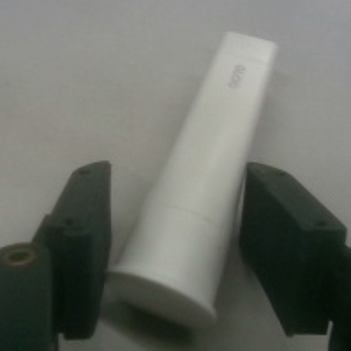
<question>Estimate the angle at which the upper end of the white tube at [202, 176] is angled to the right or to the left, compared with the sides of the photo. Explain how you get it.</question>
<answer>Ends: upper [250, 36]; lower [154, 314]
Result: 19 degrees right.</answer>
